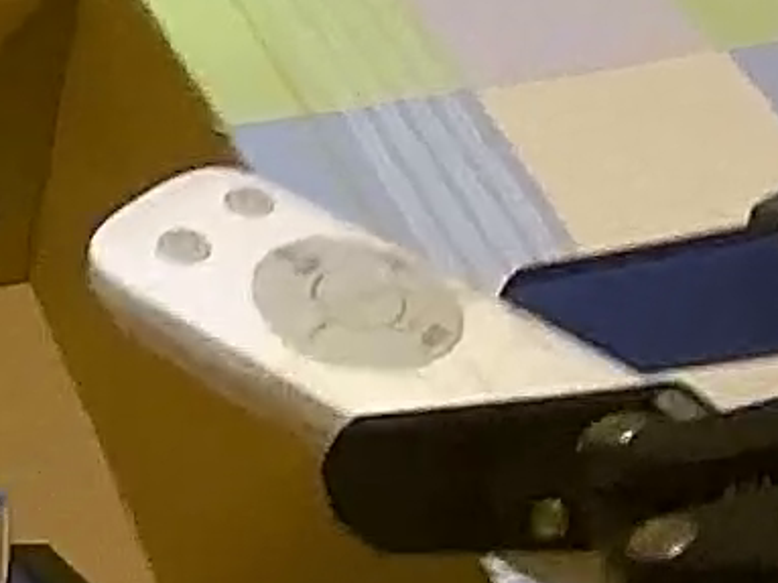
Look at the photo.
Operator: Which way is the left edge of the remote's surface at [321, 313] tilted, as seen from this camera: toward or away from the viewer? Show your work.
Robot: Normal (right, down, forward): (0.18, -0.77, -0.61)
Result: toward the viewer
